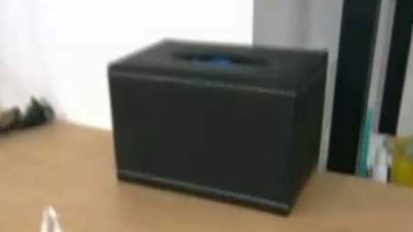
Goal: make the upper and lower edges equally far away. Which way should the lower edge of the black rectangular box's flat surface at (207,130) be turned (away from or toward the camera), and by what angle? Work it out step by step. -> Normal (right, down, forward): [-0.40, 0.24, -0.88]
Result: Turn it toward the camera by 16°
